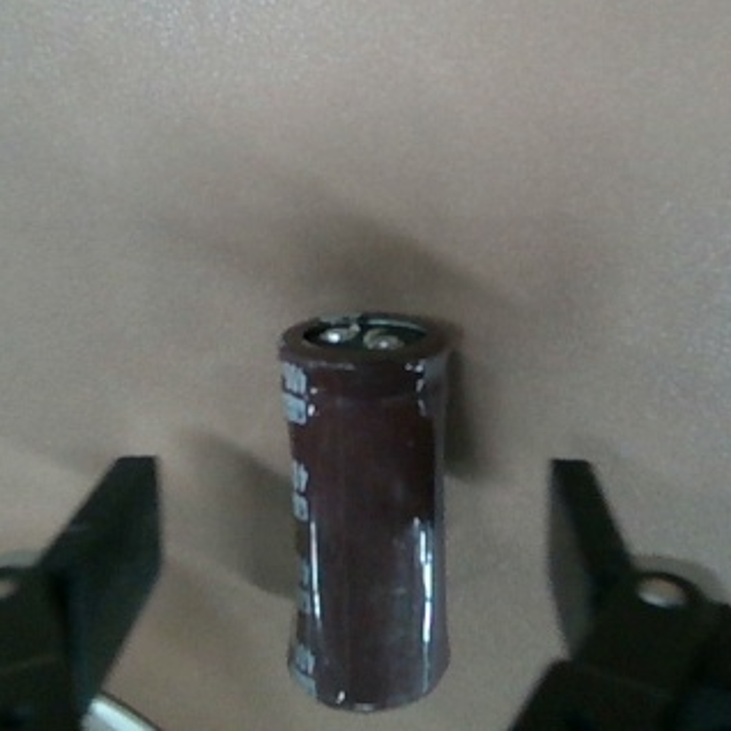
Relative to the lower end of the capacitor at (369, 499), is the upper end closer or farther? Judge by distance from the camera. Closer.
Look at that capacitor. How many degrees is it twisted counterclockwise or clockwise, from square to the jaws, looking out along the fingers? Counterclockwise by 1°.
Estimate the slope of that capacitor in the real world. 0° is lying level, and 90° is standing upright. 2°.
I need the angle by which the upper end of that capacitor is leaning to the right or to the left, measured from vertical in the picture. To the left by 3°.
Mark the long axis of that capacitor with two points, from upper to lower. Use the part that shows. (361, 313) and (379, 710)
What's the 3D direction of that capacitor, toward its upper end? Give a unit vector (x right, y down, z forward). [-0.05, -0.94, -0.34]
